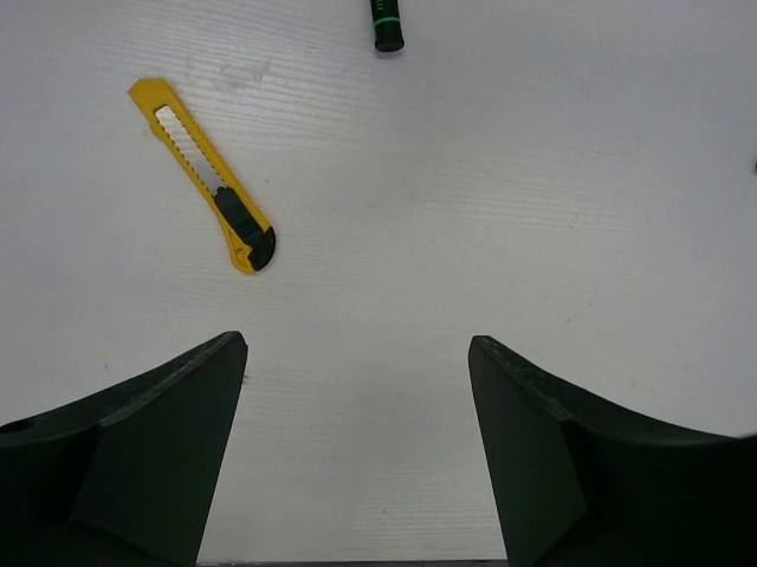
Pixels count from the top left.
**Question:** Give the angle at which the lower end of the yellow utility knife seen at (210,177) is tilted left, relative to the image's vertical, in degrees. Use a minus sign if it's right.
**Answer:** -36

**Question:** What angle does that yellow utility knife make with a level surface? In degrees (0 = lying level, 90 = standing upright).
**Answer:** 4 degrees.

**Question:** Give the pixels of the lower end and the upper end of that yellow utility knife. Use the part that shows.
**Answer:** (271,262) and (140,78)

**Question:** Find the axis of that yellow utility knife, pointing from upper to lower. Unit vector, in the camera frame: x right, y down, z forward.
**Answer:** x=0.56, y=0.82, z=0.12

